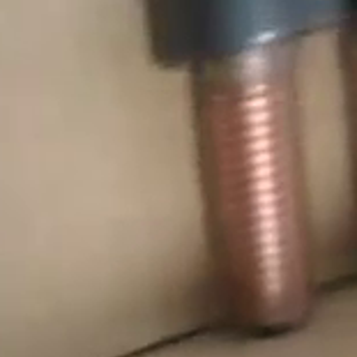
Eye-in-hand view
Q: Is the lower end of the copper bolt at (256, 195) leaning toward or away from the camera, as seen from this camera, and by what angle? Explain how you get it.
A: Ends: lower (273, 333); upper (238, 52)
Axis, upper to lower (right, down, forward): [0.18, 0.98, -0.05]
Result: toward the camera by 1 deg
